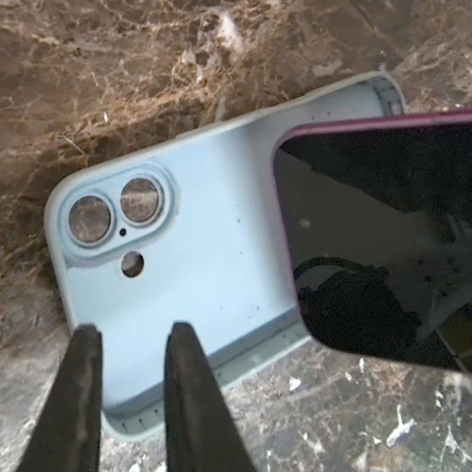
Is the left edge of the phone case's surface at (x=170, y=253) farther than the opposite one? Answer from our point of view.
no
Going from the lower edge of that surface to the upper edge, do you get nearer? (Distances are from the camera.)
yes
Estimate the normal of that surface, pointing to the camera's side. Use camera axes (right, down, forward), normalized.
(0.53, 0.14, -0.84)
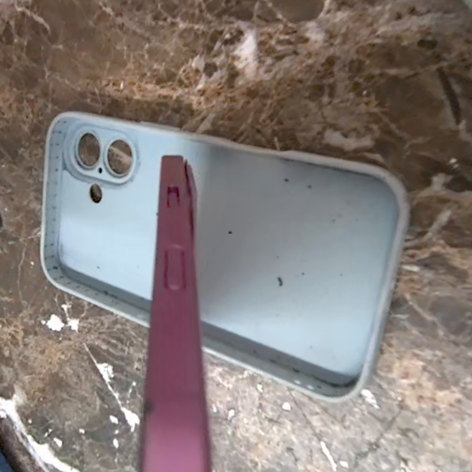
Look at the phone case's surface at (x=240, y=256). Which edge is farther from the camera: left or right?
left
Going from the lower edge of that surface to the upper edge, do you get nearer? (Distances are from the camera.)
yes
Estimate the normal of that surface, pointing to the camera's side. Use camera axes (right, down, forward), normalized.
(-0.45, 0.12, -0.88)
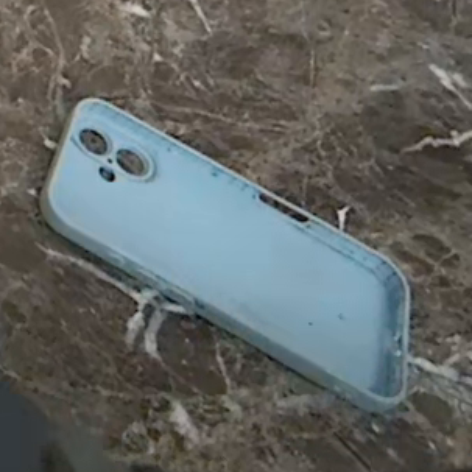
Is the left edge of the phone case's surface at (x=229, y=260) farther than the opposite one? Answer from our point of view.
no
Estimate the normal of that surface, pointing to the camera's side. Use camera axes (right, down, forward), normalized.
(0.51, -0.52, -0.68)
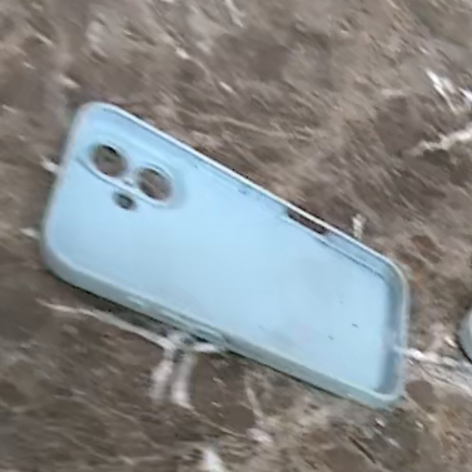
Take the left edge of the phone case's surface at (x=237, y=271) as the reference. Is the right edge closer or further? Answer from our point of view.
further
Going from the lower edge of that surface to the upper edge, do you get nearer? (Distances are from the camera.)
no
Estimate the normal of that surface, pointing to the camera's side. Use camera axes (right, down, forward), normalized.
(0.42, -0.56, -0.71)
